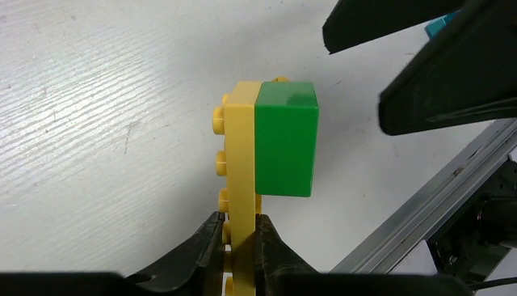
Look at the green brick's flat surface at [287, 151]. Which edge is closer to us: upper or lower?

Upper.

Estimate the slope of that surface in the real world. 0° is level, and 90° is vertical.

43 degrees.

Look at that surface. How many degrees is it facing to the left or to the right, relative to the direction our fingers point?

Left by 7 degrees.

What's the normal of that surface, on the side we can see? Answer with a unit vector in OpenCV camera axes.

x=-0.11, y=0.39, z=-0.91

